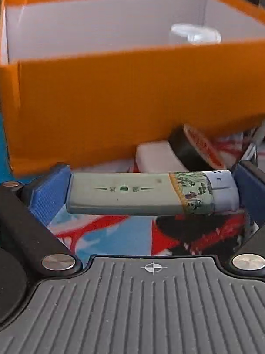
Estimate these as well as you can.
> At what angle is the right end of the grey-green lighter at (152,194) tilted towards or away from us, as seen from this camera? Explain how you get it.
Ends: right (239,191); left (65,192)
Axis, left to right (right, down, forward): (1.00, 0.00, -0.08)
Result: 1 degree towards
